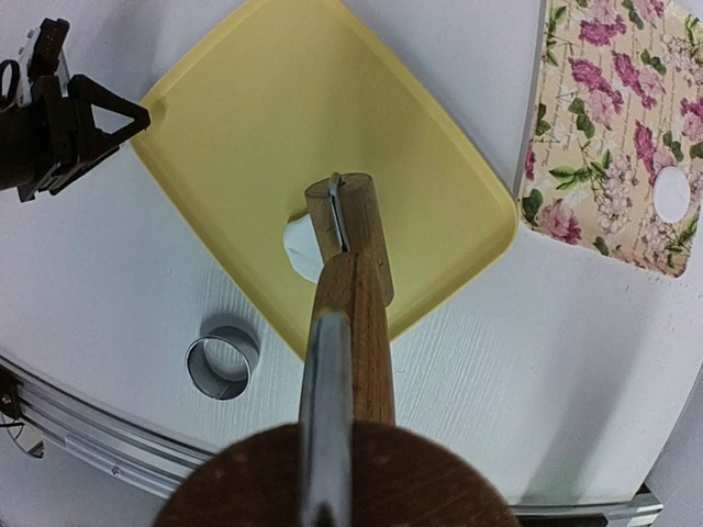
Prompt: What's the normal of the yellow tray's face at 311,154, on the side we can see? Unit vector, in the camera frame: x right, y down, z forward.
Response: [-0.06, 0.16, -0.98]

